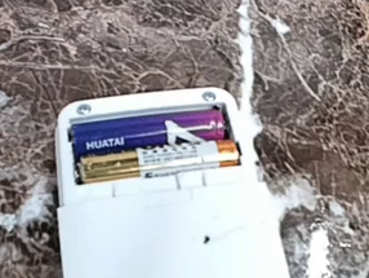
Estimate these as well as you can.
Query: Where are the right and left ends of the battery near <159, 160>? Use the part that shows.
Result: <239, 152> and <79, 172>
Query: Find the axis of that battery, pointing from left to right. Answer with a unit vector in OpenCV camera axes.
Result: x=0.98, y=-0.11, z=0.16
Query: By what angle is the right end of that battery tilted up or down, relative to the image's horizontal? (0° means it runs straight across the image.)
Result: Up by 7 degrees.
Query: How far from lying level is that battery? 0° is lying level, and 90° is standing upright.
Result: 0 degrees.
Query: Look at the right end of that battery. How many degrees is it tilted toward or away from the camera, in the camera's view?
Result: Away by 6 degrees.
